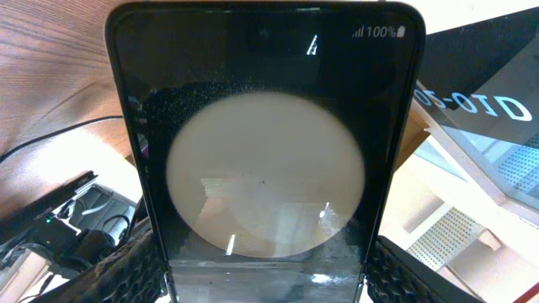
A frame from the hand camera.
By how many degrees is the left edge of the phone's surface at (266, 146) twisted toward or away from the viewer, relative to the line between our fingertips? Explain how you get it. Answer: Normal (right, down, forward): x=0.00, y=0.43, z=-0.90
Line between the fingertips: x=1.00, y=0.01, z=0.00
Result: 0°
